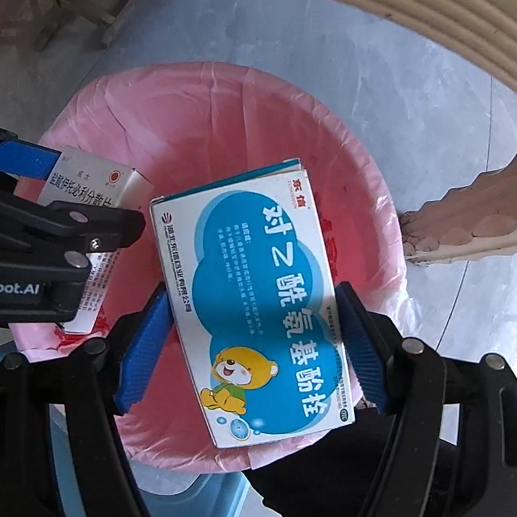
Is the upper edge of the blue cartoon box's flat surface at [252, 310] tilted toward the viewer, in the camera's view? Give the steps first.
Normal (right, down, forward): [-0.02, 0.07, -1.00]
Result: Yes.

